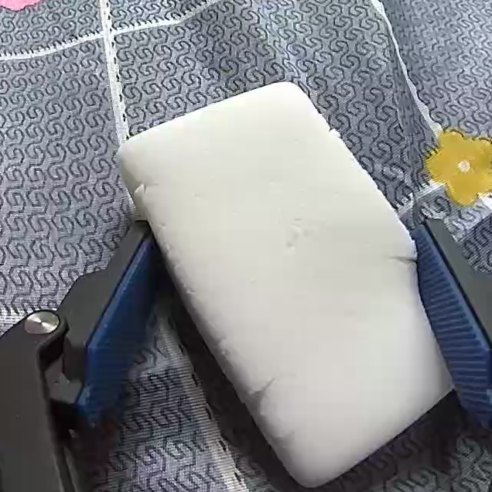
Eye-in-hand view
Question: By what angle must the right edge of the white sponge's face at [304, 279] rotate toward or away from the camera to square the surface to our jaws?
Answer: Turn it 6 degrees toward the camera.

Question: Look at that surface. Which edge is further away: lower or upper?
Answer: The upper edge.

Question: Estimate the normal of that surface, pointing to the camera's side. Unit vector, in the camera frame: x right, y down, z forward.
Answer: (0.04, -0.30, -0.95)

